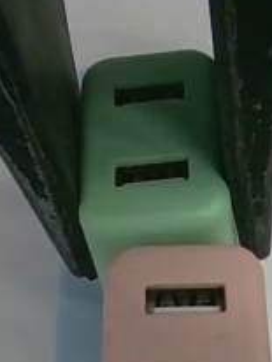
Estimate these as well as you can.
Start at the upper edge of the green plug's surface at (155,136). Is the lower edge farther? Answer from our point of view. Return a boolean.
false
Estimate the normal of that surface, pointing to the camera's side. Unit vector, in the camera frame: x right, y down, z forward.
[-0.12, -0.61, -0.78]
